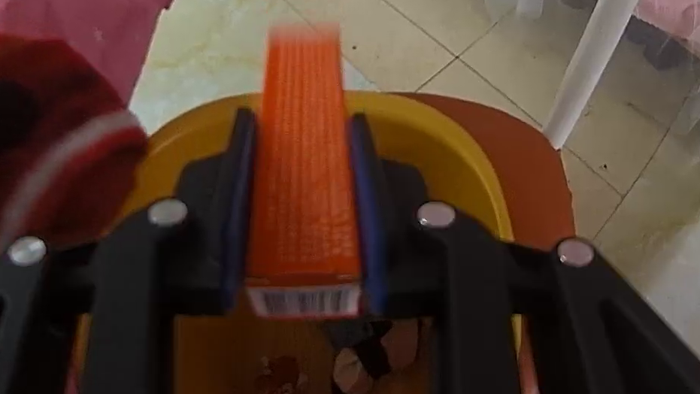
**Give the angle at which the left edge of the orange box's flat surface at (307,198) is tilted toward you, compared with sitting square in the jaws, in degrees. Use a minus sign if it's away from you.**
-1

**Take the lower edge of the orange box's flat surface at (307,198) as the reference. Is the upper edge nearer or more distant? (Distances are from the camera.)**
More distant

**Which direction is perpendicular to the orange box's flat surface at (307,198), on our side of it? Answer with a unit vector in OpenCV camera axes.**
x=0.06, y=-0.57, z=-0.82

